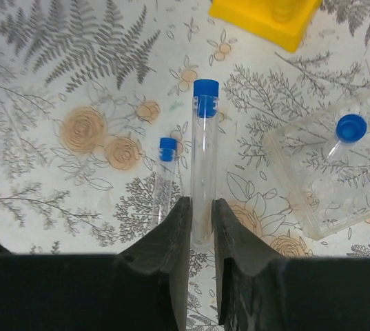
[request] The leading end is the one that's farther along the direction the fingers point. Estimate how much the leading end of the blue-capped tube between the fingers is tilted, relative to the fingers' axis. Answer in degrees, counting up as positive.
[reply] 40
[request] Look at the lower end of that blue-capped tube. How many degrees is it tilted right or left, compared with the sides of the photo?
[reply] Left by 2°.
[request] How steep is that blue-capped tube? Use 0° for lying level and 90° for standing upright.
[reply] 9°.
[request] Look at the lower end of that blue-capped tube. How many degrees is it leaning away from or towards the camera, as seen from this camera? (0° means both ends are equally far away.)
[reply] 0°.
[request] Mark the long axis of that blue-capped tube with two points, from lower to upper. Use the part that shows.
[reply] (201, 251) and (207, 79)
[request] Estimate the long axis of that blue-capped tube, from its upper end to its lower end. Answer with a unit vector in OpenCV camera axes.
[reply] x=-0.04, y=1.00, z=0.00
